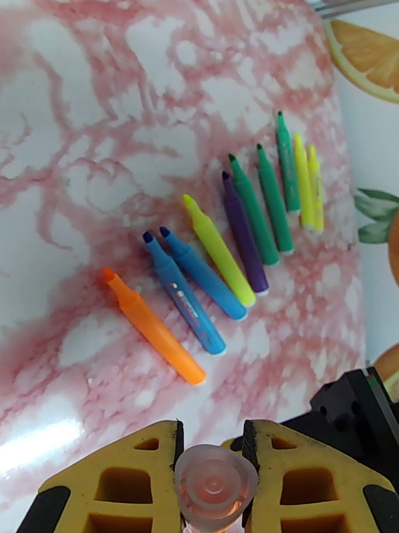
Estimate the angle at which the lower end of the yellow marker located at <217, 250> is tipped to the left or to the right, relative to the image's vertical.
32° right

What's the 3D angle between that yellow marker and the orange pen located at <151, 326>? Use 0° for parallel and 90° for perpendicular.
3°

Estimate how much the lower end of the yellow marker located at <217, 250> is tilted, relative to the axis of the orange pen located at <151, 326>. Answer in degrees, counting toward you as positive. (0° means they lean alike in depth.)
2

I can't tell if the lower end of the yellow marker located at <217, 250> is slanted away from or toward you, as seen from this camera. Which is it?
away

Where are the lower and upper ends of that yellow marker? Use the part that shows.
<251, 305> and <183, 194>

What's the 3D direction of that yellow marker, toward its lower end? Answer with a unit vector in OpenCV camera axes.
x=0.48, y=0.72, z=0.50

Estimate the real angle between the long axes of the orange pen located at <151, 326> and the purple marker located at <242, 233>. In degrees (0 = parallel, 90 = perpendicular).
19°

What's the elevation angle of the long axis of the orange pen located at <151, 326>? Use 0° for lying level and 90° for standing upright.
2°

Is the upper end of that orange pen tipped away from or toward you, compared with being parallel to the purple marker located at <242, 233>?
toward

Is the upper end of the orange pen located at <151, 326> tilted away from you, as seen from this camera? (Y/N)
N

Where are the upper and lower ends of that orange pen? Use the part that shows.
<102, 269> and <201, 382>

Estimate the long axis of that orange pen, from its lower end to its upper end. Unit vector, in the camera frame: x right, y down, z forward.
x=-0.47, y=-0.70, z=-0.53

